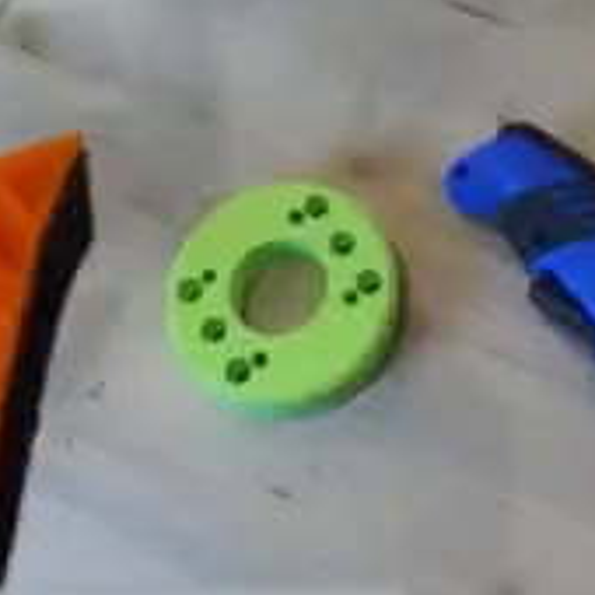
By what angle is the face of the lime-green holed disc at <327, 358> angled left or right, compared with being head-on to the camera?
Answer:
left by 12°
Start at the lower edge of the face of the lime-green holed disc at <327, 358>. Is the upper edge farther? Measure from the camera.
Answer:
yes
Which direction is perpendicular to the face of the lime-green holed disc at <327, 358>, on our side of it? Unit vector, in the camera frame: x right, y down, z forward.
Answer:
[-0.22, -0.32, -0.92]
